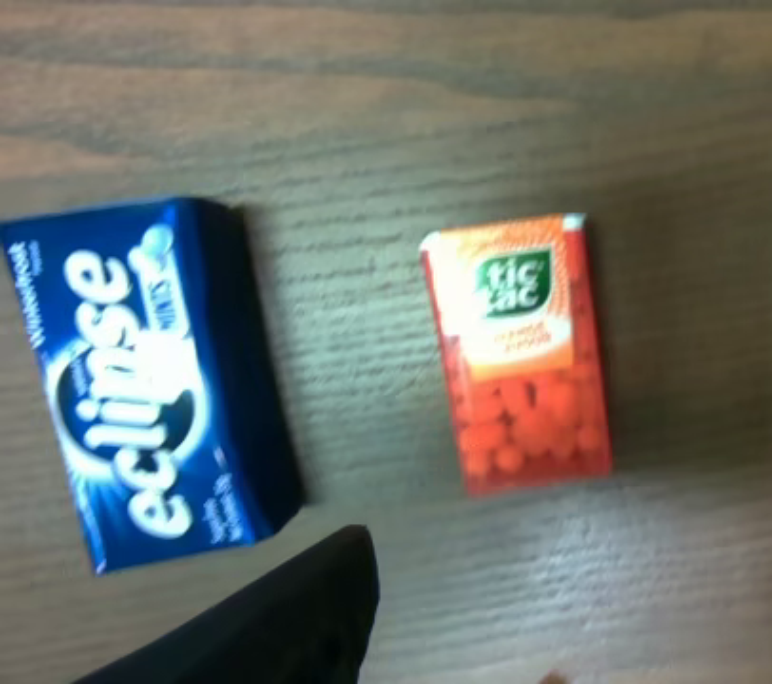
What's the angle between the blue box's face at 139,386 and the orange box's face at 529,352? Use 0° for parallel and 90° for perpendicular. 1 degree.
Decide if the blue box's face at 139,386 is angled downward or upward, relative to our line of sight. Downward.
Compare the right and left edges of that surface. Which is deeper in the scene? The left edge.
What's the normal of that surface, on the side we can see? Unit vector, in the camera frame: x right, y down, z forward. x=-0.16, y=0.09, z=-0.98
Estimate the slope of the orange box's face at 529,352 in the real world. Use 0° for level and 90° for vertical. 1 degree.
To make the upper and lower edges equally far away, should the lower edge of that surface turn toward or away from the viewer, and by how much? Turn it toward the viewer by 7 degrees.
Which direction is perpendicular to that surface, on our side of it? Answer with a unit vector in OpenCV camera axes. x=-0.18, y=0.10, z=-0.98
